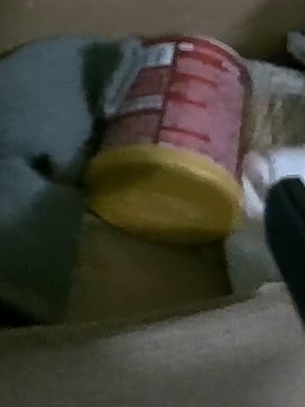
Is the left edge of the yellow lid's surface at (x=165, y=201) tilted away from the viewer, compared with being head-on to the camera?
Yes.

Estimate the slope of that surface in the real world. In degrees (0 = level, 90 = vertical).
87°.

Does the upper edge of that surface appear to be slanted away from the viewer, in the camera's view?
No.

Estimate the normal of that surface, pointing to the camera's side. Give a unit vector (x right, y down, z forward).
x=-0.19, y=0.83, z=-0.53

